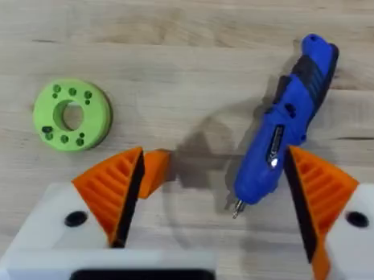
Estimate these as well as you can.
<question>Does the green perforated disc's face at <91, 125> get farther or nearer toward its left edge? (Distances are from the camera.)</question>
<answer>farther</answer>
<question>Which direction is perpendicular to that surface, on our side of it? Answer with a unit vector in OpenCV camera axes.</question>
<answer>[-0.11, 0.03, -0.99]</answer>
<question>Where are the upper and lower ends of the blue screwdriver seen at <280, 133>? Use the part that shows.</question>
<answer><330, 41> and <233, 217></answer>
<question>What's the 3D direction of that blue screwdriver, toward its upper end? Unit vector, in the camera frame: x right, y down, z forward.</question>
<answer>[0.48, -0.88, -0.03]</answer>
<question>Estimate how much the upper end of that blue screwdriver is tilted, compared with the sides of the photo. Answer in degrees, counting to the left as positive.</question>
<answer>-29</answer>
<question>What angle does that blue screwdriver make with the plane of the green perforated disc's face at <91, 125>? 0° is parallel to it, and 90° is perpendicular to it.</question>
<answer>3°</answer>
